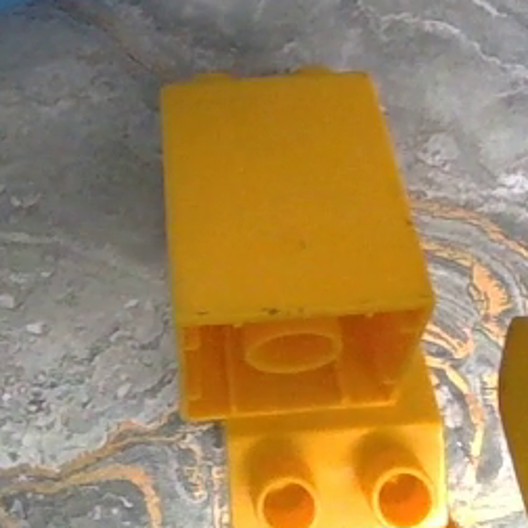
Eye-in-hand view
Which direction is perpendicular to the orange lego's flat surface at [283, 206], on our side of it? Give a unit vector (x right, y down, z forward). (0.02, -0.40, -0.92)
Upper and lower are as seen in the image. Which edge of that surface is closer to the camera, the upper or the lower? lower
